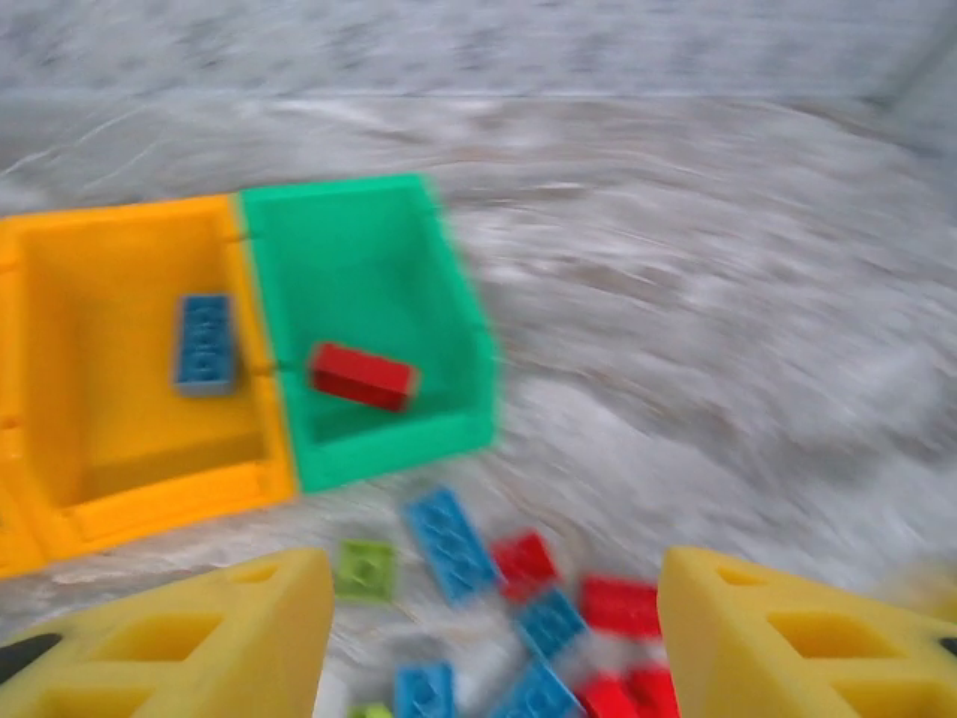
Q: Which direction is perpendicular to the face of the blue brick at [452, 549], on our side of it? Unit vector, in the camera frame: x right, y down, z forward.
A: (0.15, -0.45, -0.88)
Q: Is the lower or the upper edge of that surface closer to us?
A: Lower
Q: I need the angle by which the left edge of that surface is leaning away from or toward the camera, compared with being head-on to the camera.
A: 6° toward
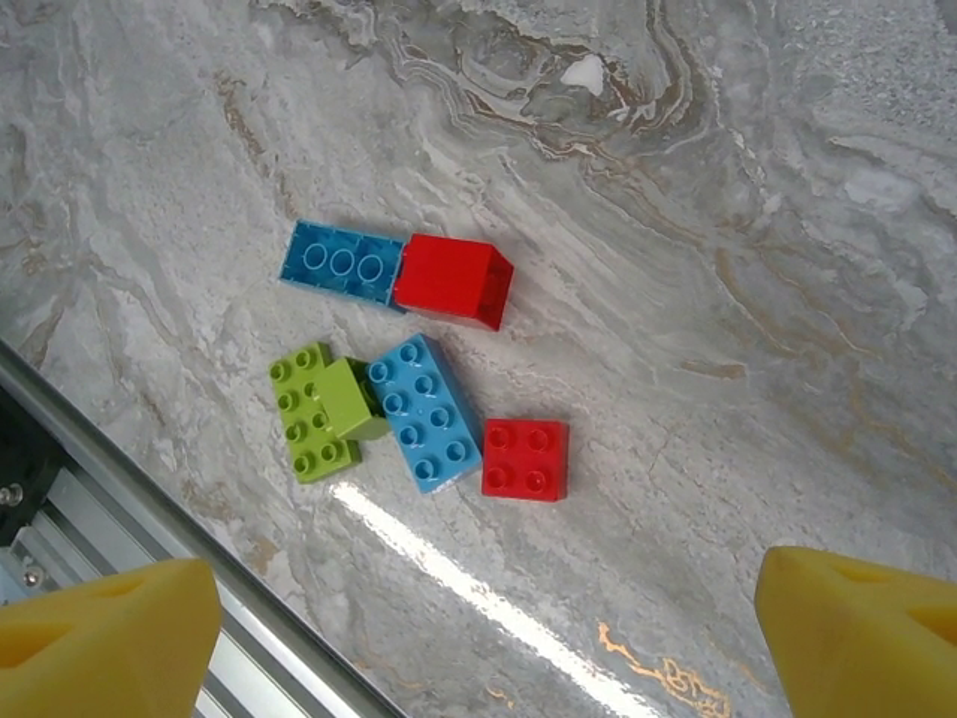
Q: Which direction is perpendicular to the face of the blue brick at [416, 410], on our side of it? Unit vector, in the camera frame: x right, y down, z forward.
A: (-0.33, -0.16, -0.93)
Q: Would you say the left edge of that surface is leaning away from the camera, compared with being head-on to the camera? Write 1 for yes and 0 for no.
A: 1
